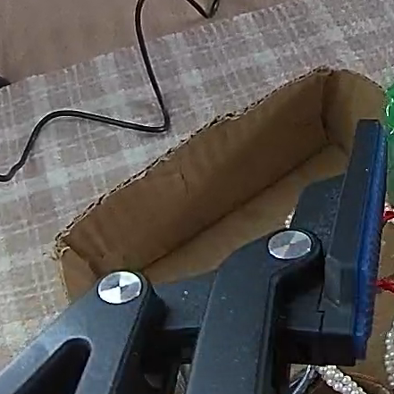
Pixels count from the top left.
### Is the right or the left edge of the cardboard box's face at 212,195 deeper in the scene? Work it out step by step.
Normal (right, down, forward): (0.50, 0.62, -0.60)
Result: Right

